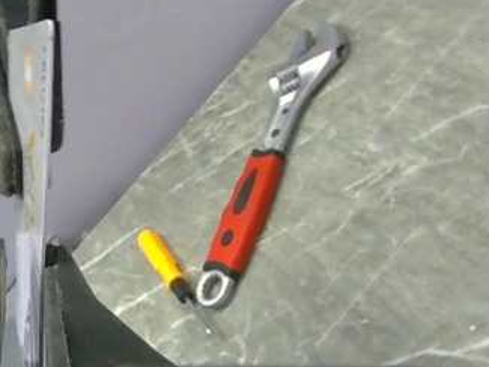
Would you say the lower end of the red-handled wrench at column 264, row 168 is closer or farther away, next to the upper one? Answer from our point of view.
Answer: closer
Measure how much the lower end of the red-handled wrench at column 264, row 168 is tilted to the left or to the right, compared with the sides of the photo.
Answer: 22° left
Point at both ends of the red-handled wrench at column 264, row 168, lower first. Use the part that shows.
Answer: column 207, row 307 and column 323, row 21
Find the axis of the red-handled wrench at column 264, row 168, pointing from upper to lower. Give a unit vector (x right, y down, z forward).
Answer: (-0.35, 0.89, -0.31)
